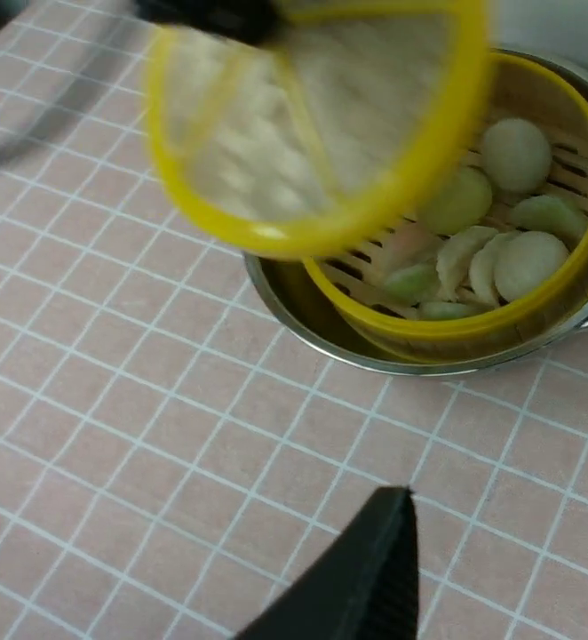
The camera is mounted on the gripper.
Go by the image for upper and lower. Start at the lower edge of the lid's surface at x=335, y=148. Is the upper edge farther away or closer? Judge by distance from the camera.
farther away
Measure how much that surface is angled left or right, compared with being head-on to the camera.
35° left
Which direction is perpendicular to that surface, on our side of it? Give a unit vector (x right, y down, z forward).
(-0.58, -0.18, -0.80)
